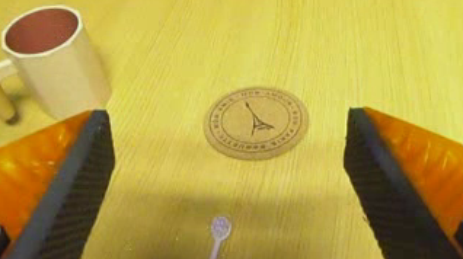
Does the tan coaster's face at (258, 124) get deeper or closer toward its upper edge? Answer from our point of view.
Deeper

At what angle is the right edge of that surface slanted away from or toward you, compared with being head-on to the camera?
Toward me by 4 degrees

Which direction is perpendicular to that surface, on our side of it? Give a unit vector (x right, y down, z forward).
x=-0.10, y=-0.57, z=-0.82

